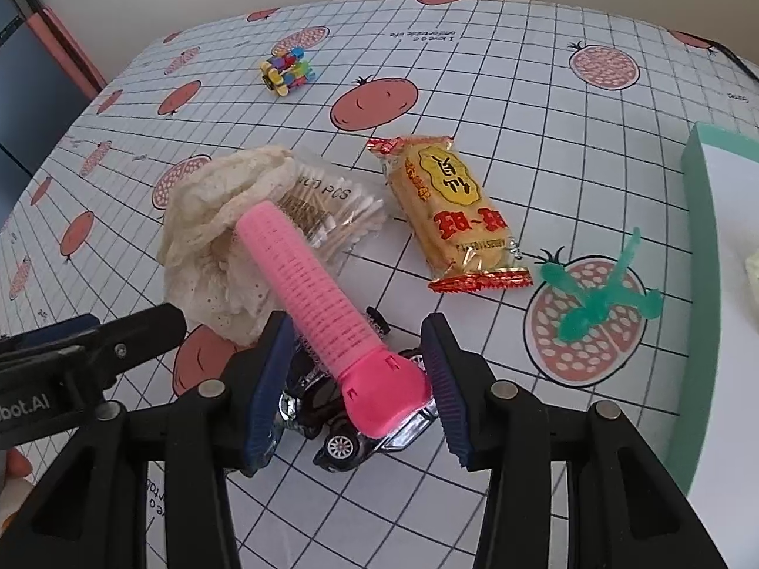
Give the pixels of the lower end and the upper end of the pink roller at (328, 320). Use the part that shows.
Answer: (410, 427) and (251, 208)
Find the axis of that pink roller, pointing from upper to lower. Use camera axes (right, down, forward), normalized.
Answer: x=0.60, y=0.71, z=-0.36
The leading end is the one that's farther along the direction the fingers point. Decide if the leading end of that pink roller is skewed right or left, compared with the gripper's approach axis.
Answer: Left.
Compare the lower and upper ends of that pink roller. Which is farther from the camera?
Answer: The upper end.
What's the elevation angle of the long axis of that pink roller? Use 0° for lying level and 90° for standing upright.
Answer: 6 deg.
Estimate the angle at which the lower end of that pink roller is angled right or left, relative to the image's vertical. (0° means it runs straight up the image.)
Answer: 36 deg right.
